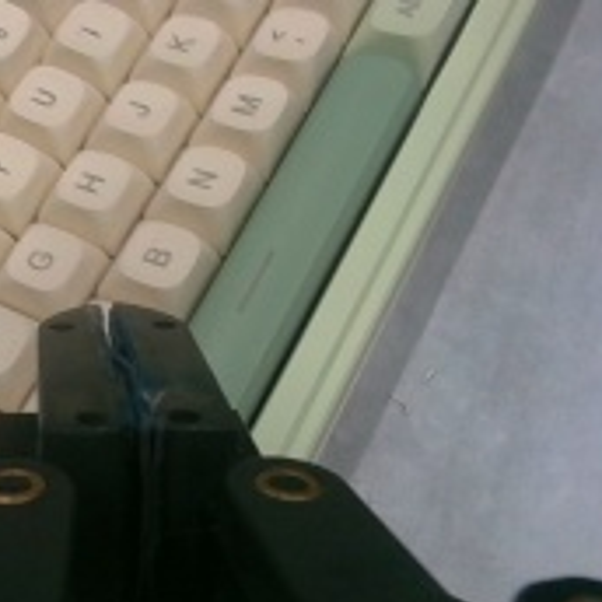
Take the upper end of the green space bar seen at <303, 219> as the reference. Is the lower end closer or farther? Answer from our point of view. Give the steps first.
Ends: lower <206, 395>; upper <420, 9>
Axis, upper to lower (right, down, forward): (-0.40, 0.78, -0.49)
Result: Closer

